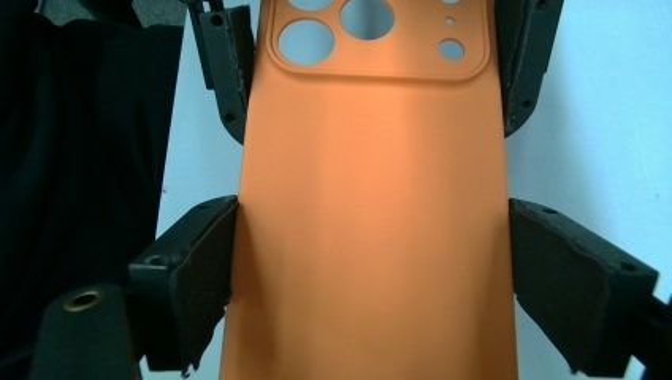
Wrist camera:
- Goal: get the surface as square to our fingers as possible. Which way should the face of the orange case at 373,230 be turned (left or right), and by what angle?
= Turn it right by 2°
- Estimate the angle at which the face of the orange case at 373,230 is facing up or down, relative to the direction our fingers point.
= Up by 29°
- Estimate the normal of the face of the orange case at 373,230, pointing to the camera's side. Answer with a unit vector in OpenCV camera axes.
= [-0.02, -0.19, -0.98]
